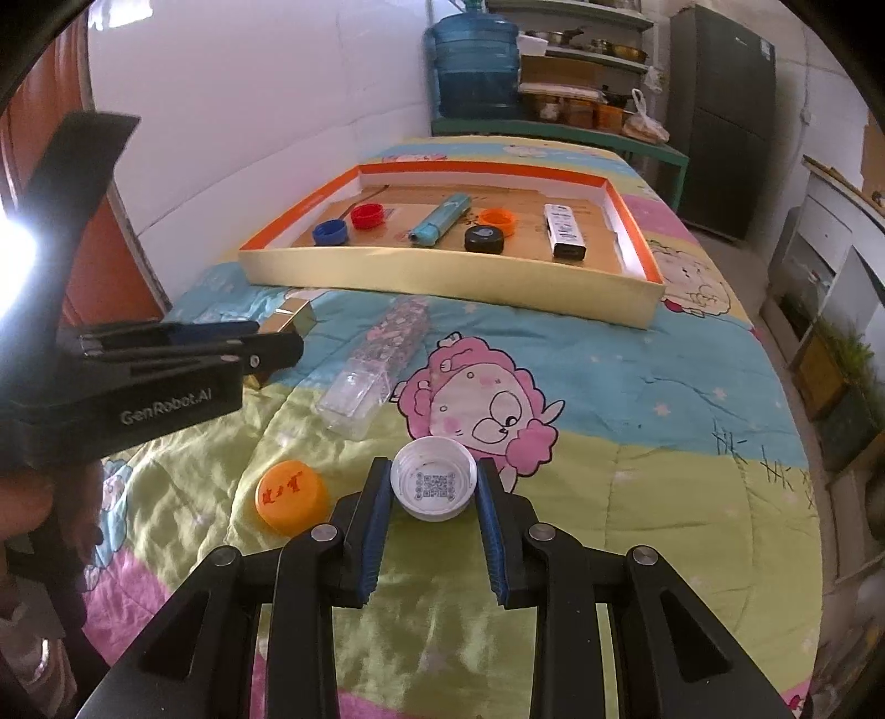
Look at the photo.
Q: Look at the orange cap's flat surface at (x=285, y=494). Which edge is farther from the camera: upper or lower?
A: The upper edge.
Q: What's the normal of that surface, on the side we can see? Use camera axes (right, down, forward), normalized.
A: (-0.03, -0.70, -0.71)
